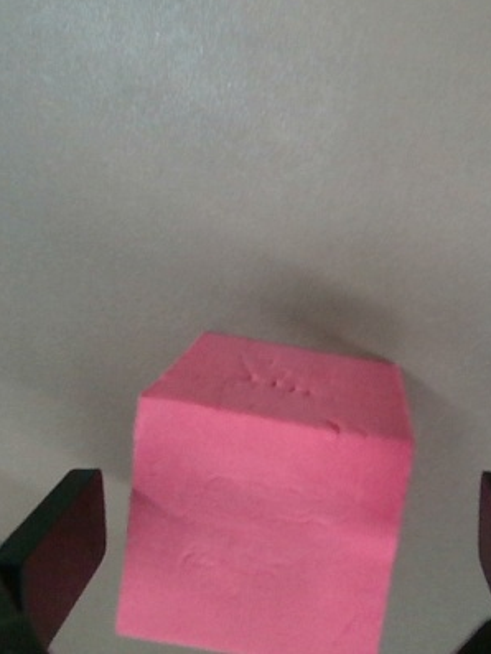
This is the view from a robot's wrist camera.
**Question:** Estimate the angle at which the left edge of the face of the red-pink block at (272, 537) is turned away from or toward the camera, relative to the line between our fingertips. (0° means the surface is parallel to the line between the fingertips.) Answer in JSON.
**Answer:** {"direction": "away", "degrees": 3}

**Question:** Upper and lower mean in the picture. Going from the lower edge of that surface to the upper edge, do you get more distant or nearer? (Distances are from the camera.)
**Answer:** nearer

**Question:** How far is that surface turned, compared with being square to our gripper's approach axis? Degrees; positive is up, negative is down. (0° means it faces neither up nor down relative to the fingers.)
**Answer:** -3

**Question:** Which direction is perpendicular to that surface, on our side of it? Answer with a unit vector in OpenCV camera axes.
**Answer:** [-0.18, 0.23, -0.96]

